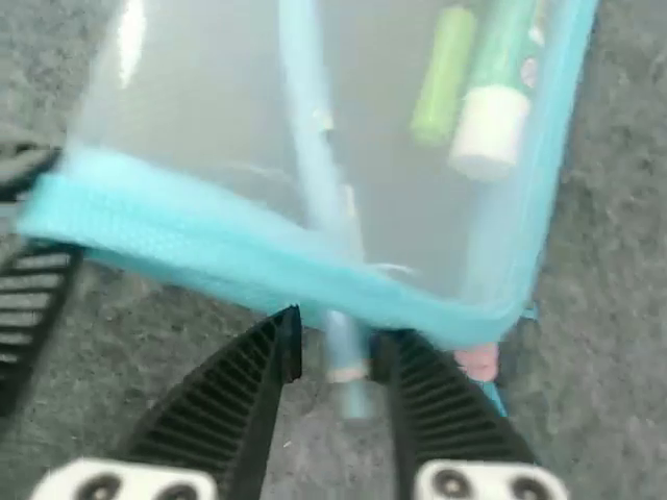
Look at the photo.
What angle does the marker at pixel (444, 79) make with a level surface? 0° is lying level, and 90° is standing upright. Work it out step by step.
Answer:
Ends: lower (429, 145); upper (462, 7)
Axis, upper to lower (right, down, forward): x=-0.22, y=0.97, z=0.06
Up: x=0.07, y=0.07, z=-1.00
Result: 0°
